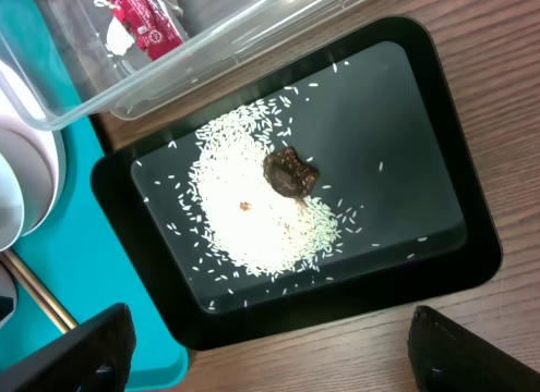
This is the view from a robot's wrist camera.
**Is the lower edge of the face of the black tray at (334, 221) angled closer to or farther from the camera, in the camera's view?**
Farther from the camera.

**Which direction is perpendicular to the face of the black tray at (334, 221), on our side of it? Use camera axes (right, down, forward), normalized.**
x=-0.23, y=0.29, z=-0.93

